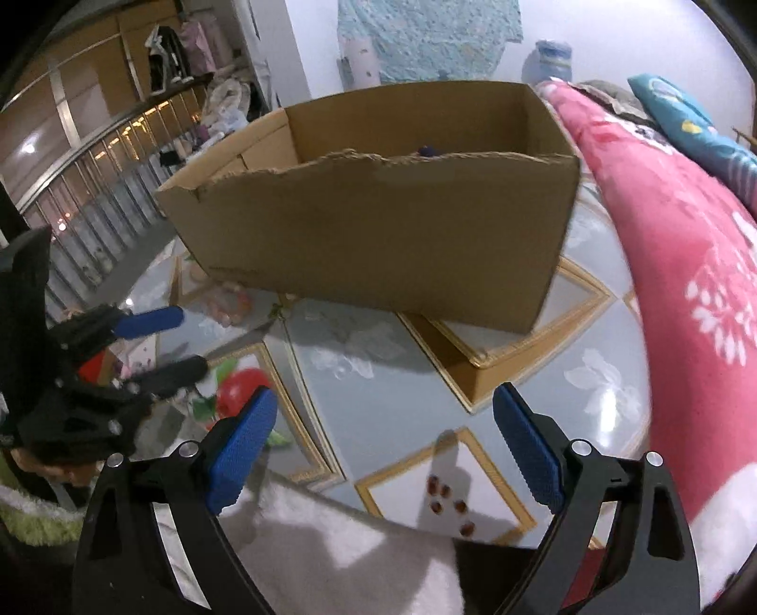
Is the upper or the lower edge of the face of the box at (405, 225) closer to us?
upper
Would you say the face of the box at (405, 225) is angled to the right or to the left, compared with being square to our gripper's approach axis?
left
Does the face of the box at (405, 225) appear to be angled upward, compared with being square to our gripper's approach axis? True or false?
false
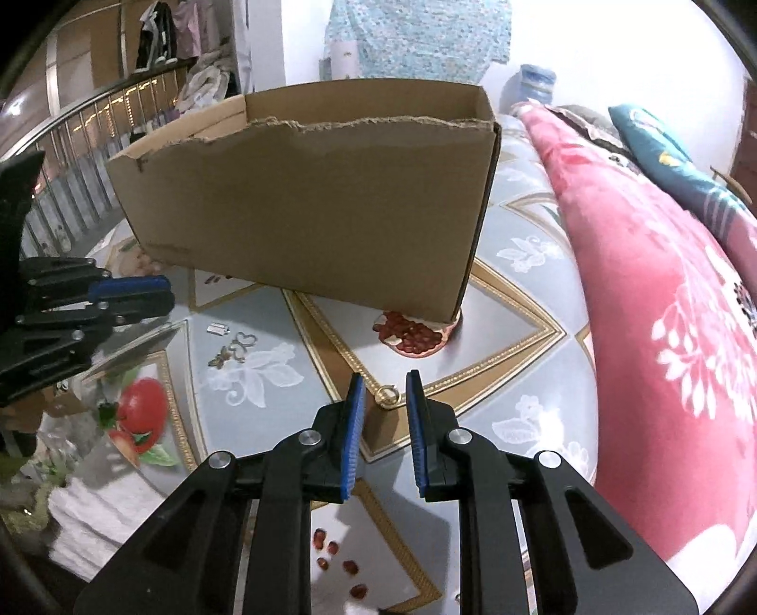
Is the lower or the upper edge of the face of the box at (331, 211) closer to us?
upper
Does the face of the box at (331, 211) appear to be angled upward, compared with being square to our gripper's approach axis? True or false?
false
